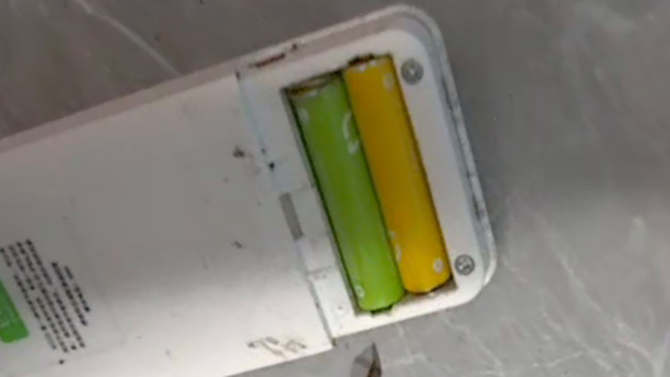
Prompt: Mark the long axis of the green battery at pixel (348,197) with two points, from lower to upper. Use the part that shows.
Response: (383,310) and (312,79)

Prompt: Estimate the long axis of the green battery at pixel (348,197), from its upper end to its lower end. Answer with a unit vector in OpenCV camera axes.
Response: (0.31, 0.92, 0.23)

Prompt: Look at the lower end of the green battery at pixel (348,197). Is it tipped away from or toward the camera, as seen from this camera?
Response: away

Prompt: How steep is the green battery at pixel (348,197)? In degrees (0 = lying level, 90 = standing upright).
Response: 17 degrees

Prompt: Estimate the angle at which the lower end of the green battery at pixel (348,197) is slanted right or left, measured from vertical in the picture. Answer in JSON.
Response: {"direction": "right", "degrees": 17}

